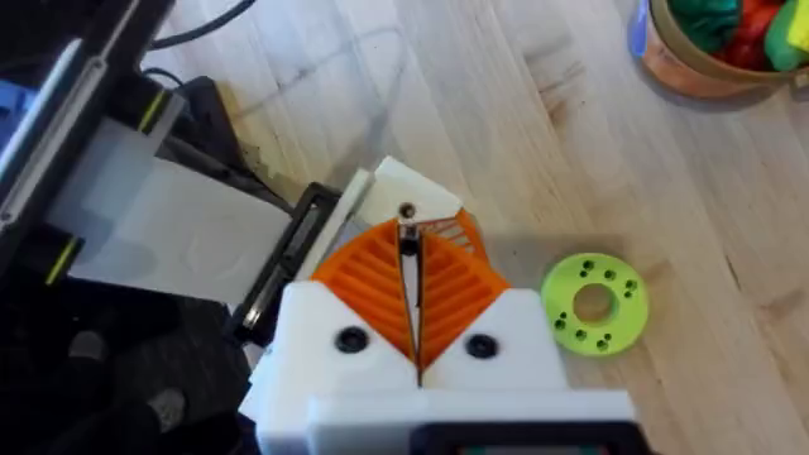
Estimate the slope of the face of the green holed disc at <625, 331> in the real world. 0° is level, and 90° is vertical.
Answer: 0°
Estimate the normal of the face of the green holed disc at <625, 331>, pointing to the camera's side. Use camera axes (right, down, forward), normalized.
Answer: [-0.15, -0.01, -0.99]
